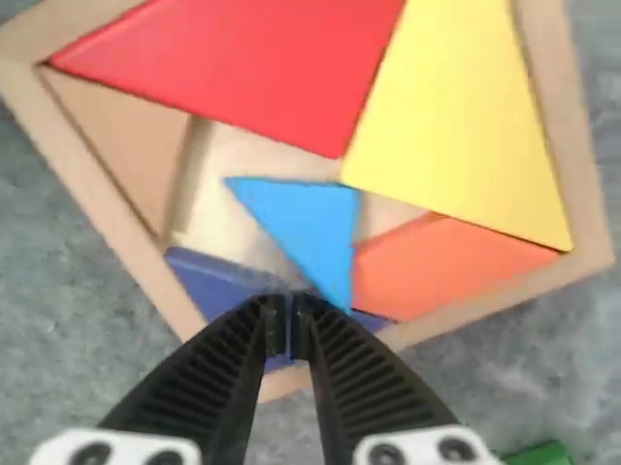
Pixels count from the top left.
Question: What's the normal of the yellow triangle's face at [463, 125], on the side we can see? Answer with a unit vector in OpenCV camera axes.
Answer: x=0.03, y=0.40, z=-0.92

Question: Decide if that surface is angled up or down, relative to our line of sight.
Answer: down

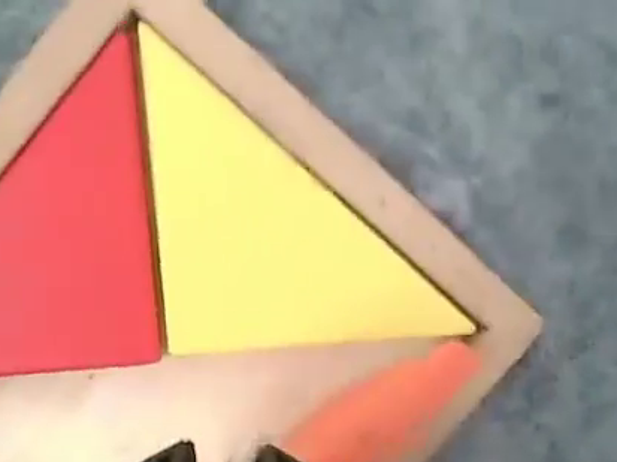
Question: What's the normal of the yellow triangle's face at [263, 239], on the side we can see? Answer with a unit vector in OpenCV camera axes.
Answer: x=0.16, y=-0.01, z=-0.99

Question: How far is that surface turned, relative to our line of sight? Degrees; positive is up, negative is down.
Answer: 0

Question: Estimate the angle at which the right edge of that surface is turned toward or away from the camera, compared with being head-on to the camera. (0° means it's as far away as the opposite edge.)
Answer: 5° away from the camera

